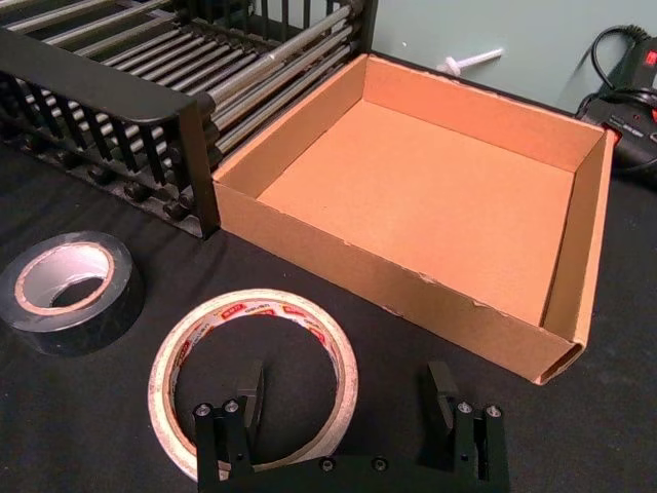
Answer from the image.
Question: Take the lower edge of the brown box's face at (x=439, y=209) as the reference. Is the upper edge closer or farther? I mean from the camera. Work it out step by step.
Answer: Normal (right, down, forward): [0.06, -0.66, -0.75]
Result: farther

